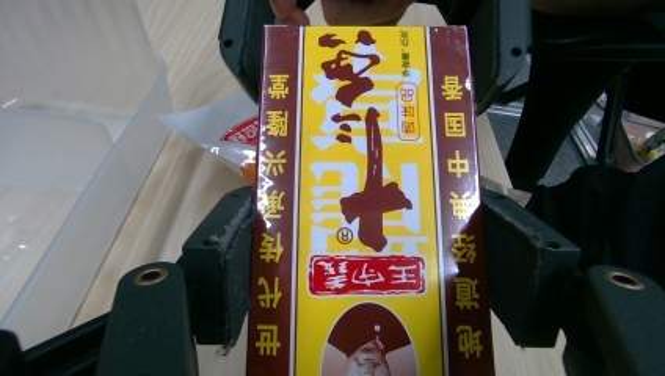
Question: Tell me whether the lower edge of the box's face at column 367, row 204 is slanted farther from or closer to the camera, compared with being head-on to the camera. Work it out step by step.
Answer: Normal (right, down, forward): (-0.01, -0.22, -0.98)
Result: Closer to the camera.

